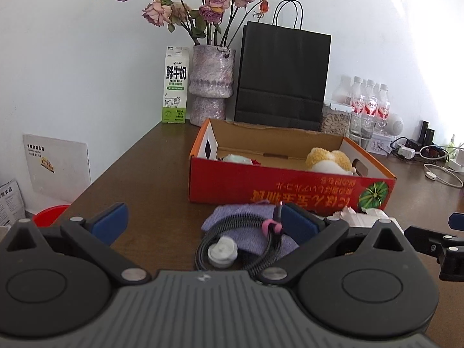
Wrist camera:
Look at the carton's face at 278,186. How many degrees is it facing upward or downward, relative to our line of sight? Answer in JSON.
{"direction": "down", "degrees": 32}
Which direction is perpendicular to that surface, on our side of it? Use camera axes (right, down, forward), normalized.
x=-0.01, y=0.48, z=-0.88
